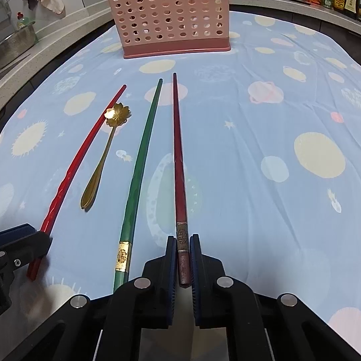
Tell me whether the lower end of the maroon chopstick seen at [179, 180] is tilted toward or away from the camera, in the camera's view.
toward
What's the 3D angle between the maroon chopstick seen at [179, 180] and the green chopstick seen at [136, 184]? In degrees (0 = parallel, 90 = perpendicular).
6°
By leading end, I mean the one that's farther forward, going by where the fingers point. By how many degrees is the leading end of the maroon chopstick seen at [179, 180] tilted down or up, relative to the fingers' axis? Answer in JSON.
{"direction": "up", "degrees": 44}
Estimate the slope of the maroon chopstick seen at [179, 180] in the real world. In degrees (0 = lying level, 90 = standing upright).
1°
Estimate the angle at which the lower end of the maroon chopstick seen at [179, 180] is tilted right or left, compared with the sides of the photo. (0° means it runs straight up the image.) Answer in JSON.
{"direction": "right", "degrees": 3}
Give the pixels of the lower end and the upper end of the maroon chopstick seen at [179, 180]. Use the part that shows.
[185, 288] and [174, 73]
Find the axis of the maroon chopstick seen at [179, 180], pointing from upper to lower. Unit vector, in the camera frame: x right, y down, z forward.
(0.04, 0.82, -0.57)
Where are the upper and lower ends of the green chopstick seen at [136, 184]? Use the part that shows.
[161, 78] and [120, 292]
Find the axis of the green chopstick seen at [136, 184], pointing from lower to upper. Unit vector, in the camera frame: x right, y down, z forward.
(0.06, -0.83, 0.56)
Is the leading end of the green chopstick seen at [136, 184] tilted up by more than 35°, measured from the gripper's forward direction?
yes
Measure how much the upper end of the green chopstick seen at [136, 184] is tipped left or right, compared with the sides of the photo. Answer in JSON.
{"direction": "right", "degrees": 11}
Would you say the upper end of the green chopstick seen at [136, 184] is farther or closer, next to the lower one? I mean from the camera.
farther
